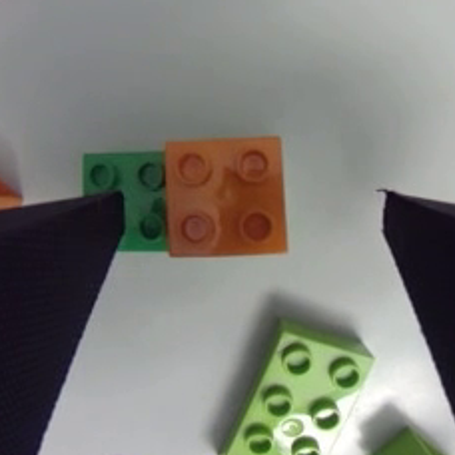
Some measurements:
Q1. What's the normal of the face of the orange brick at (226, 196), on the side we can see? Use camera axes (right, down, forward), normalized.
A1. x=-0.11, y=0.02, z=-0.99

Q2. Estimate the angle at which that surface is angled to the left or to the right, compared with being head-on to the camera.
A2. 6 deg left

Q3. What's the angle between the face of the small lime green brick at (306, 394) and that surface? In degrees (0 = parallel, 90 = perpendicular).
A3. 1 deg

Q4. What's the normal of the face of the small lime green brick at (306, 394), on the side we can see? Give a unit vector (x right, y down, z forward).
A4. x=-0.11, y=0.01, z=-0.99

